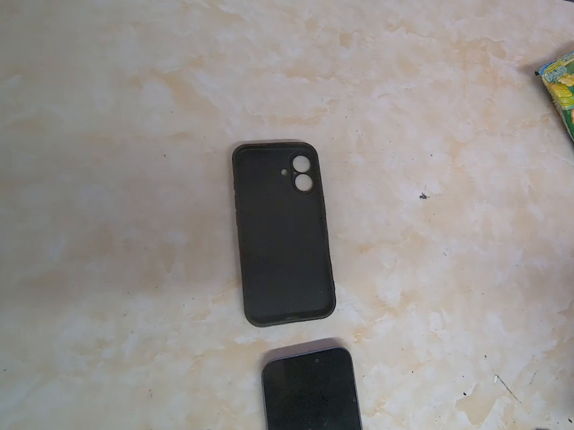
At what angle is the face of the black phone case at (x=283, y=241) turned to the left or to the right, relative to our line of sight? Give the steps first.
Normal (right, down, forward): [0.09, -0.37, -0.92]
Result: 5° right

